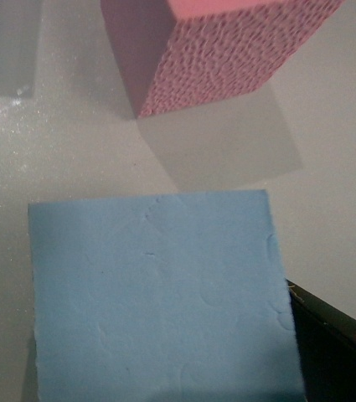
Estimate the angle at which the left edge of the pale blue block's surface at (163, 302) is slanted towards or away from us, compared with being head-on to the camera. Towards us by 15°
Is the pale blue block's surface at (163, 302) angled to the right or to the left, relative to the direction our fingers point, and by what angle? To the right by 1°
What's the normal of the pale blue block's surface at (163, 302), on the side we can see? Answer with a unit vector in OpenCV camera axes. x=0.29, y=-0.25, z=-0.92
